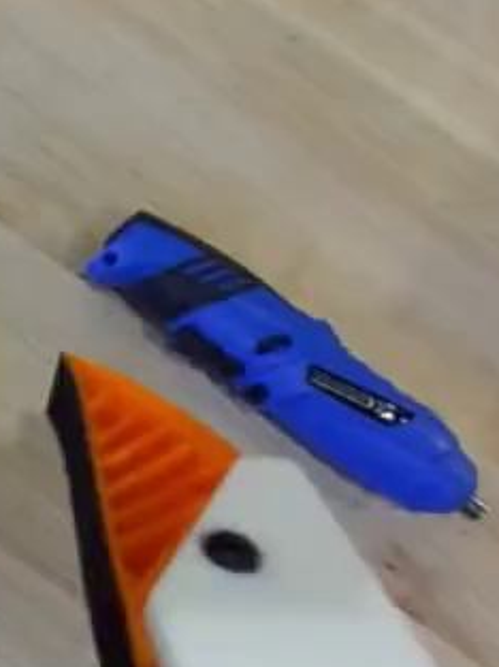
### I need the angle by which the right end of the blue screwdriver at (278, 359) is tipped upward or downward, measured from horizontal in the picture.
39 deg downward

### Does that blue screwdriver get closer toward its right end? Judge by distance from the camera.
No

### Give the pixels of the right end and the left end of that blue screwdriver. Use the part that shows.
(477, 520) and (114, 228)

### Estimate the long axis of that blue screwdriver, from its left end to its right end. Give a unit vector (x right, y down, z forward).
[0.73, 0.66, 0.19]

